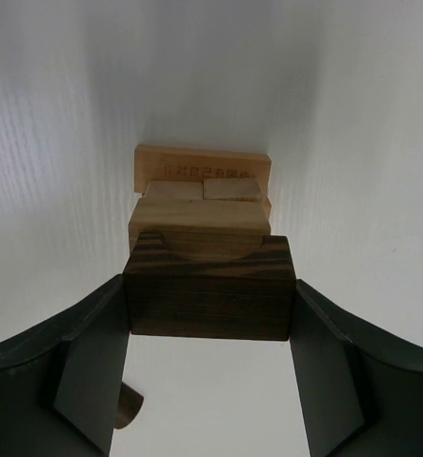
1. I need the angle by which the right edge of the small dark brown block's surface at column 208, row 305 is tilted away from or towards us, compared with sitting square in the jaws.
3 deg towards.
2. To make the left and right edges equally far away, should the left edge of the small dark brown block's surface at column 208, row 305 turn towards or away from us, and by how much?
Turn it 4 deg towards us.
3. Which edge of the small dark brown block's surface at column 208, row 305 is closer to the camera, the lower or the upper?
Upper.
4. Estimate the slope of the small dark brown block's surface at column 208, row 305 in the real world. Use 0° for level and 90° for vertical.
5 deg.
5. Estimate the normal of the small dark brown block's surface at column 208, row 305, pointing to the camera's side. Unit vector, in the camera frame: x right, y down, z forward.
x=-0.05, y=0.41, z=-0.91
